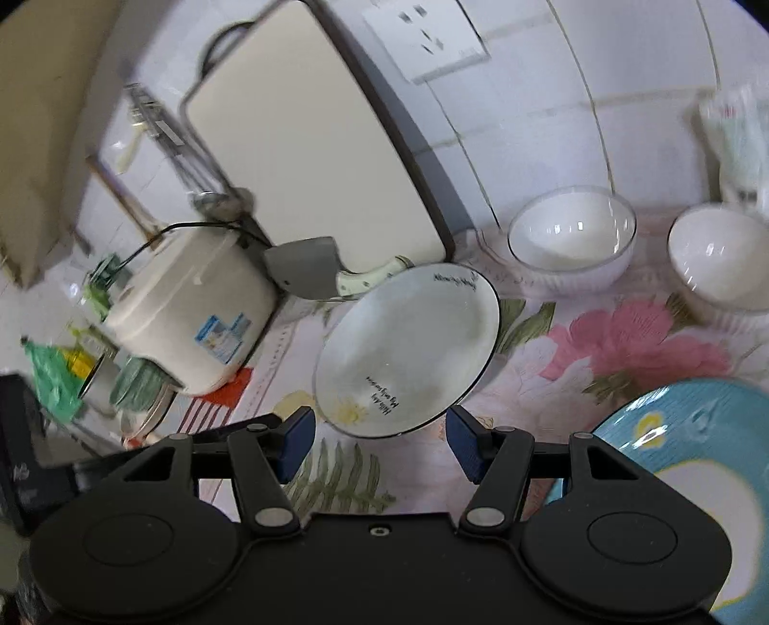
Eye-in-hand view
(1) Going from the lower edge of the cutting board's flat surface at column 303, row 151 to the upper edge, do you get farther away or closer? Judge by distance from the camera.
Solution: closer
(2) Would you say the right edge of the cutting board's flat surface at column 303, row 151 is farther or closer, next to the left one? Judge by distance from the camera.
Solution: closer
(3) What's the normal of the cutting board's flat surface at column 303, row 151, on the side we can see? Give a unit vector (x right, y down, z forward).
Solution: (-0.41, 0.68, -0.61)
